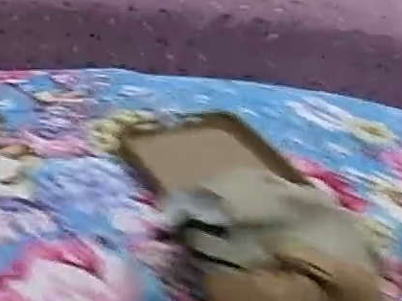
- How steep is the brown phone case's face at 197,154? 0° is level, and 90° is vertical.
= 5 degrees
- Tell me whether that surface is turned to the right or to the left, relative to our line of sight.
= right
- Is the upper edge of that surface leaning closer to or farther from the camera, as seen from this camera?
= farther
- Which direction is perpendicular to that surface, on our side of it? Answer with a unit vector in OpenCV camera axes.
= (0.13, -0.85, -0.50)
